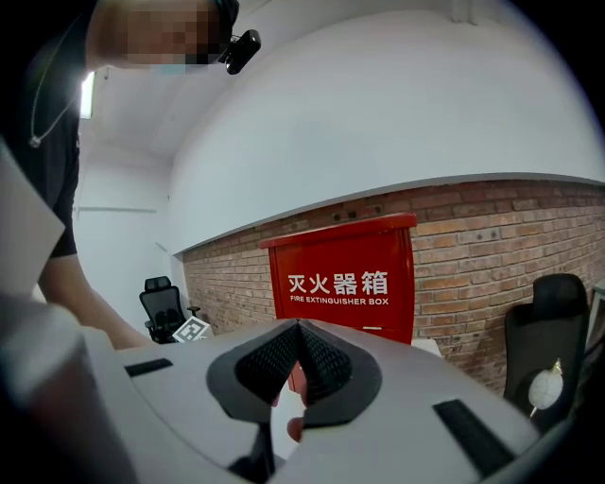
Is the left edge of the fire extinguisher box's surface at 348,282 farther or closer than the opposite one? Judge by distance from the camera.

Farther

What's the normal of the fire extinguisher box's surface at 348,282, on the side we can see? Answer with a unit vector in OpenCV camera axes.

(-0.49, 0.03, -0.87)

